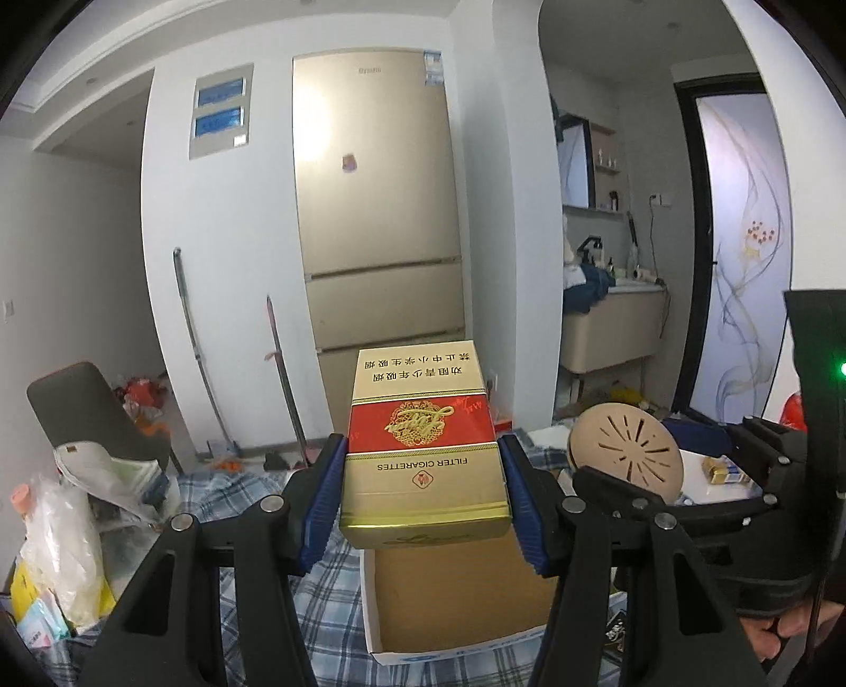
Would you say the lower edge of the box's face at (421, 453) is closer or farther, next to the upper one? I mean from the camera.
Closer.
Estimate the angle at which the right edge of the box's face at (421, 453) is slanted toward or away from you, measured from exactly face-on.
4° toward.
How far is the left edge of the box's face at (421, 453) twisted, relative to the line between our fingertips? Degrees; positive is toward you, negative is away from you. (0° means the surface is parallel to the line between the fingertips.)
-4
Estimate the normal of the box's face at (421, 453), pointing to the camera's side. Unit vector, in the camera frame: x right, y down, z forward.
(-0.06, -0.75, -0.66)
